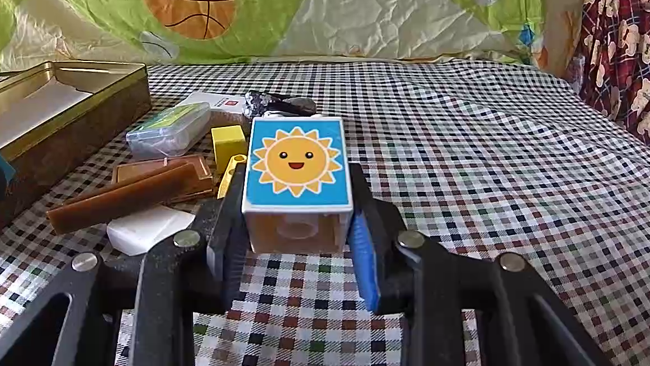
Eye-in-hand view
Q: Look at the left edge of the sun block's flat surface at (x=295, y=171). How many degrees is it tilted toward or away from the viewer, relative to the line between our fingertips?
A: away by 2°
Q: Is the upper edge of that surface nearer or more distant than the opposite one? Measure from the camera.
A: more distant
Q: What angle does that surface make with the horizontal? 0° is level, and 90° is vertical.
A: 20°
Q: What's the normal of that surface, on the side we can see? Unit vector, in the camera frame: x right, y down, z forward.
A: x=0.04, y=-0.56, z=-0.83
